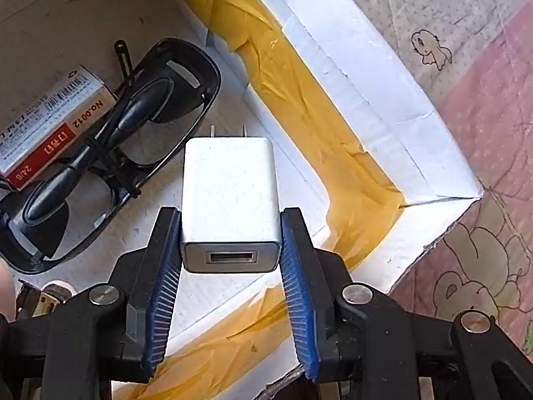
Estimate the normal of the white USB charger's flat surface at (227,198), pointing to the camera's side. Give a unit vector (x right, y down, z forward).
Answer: (0.06, -0.57, -0.82)
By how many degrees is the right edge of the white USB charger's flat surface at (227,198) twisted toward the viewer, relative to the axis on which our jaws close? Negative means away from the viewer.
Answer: 1
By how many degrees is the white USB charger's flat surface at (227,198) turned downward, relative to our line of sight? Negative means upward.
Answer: -35
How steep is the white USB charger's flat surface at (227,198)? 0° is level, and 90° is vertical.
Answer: 31 degrees
